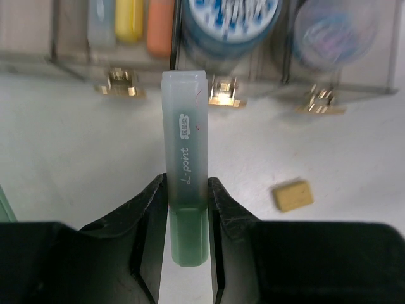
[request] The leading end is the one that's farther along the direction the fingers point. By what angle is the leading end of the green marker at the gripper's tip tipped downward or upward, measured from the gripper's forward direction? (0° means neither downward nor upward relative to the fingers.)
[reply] Up by 56°.
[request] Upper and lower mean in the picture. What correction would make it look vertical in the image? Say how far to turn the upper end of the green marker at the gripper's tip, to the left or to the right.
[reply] Turn it right by 2°.
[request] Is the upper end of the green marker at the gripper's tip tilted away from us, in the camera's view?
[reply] No.
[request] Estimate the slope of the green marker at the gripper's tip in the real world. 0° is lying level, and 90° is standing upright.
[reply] 14°.
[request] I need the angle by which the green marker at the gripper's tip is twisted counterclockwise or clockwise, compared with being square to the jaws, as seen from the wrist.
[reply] CCW by 1°.
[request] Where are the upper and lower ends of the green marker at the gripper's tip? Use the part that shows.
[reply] (183, 71) and (190, 266)
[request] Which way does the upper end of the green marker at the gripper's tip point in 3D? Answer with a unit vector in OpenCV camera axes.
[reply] x=-0.02, y=-0.96, z=-0.28
